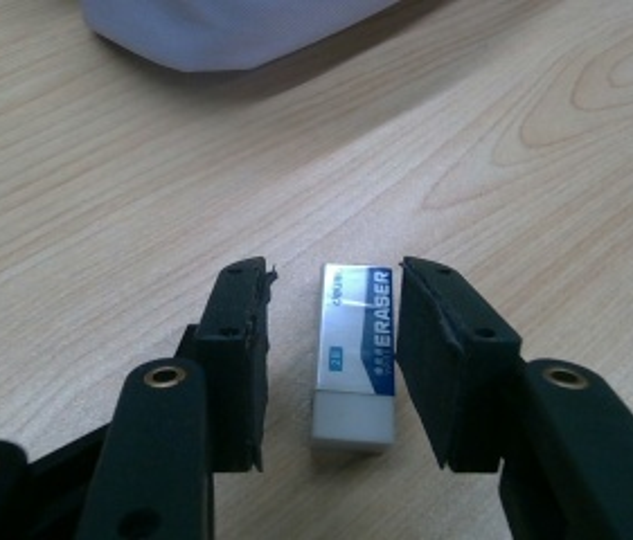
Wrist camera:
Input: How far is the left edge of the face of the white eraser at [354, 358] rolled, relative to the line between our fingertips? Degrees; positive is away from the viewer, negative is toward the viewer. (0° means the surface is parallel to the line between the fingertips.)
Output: 1
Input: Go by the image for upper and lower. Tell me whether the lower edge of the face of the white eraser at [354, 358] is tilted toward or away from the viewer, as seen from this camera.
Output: toward
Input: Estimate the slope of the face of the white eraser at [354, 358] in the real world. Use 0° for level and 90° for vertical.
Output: 3°
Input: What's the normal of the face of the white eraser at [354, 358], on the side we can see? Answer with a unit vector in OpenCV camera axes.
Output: (0.03, -0.56, -0.83)
